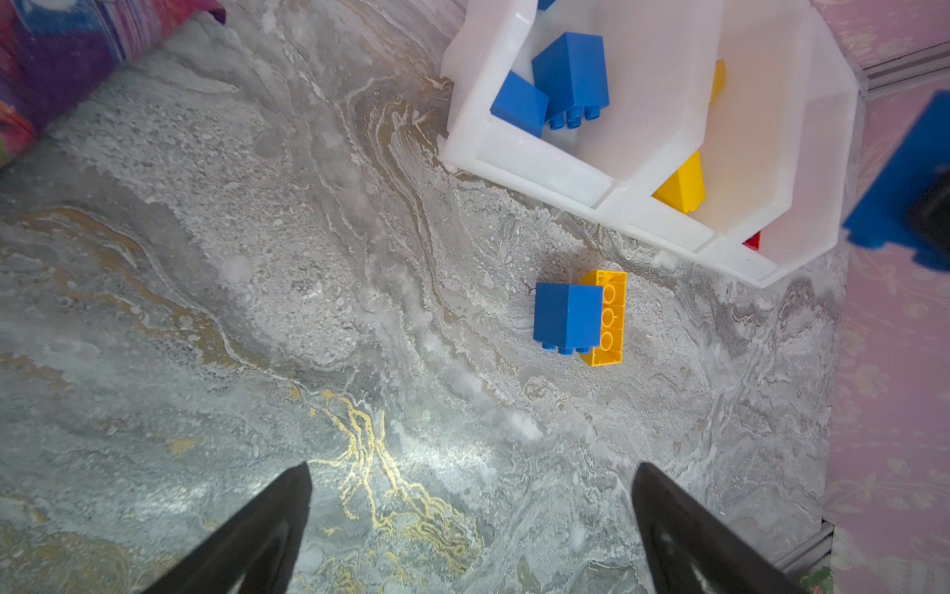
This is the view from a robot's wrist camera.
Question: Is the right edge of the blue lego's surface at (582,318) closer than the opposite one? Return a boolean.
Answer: false

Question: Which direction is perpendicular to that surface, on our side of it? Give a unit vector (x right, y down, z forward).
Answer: (0.48, 0.07, -0.88)

